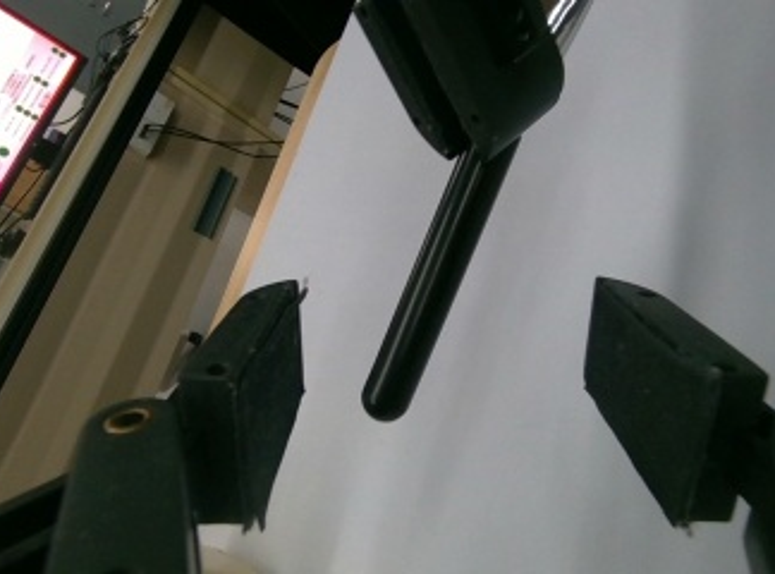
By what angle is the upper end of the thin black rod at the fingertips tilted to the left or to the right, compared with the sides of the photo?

22° to the right.

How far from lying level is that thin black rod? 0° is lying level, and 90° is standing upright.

8°.

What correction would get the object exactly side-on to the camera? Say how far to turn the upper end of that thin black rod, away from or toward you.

Turn it 1° away from me.

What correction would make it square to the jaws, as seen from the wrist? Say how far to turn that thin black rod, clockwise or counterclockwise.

Turn it 23° counterclockwise.

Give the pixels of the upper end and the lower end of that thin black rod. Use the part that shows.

(496, 131) and (377, 418)

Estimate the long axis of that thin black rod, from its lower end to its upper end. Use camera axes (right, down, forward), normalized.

(0.38, -0.92, -0.06)

